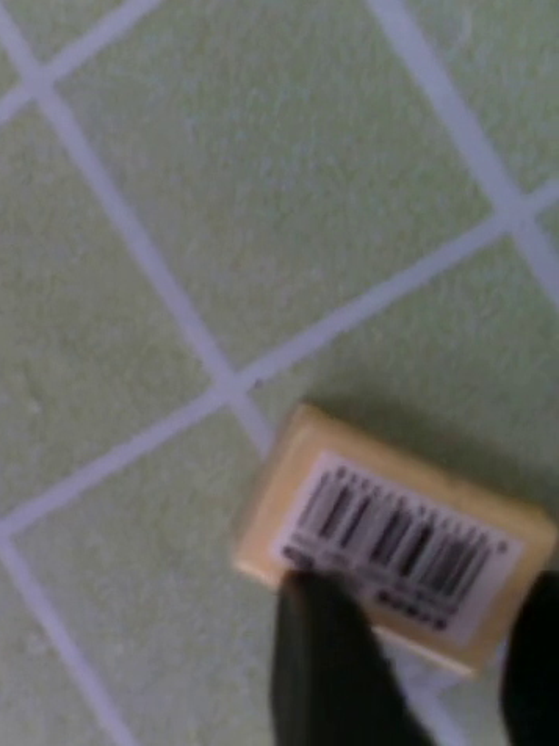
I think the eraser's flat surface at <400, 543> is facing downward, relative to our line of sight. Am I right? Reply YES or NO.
YES
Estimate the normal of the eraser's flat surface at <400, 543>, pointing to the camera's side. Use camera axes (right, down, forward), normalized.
x=0.04, y=0.10, z=-0.99
